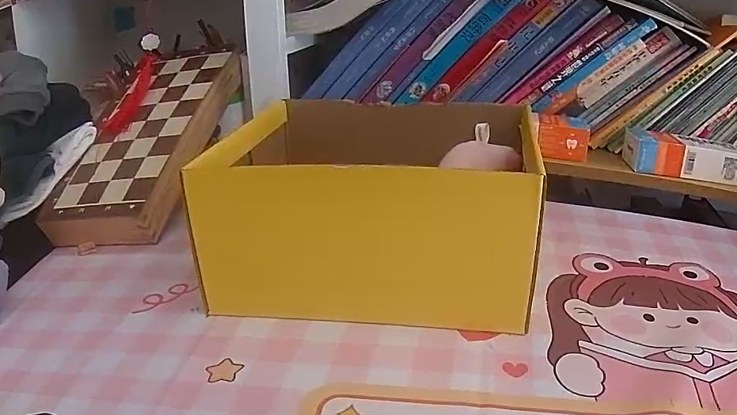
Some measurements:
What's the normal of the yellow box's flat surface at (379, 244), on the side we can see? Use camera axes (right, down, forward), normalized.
x=-0.19, y=0.40, z=-0.90

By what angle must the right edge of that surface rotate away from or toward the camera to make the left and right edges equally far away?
Turn it away from the camera by 11 degrees

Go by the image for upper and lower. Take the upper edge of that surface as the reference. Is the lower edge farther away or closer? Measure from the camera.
Farther away

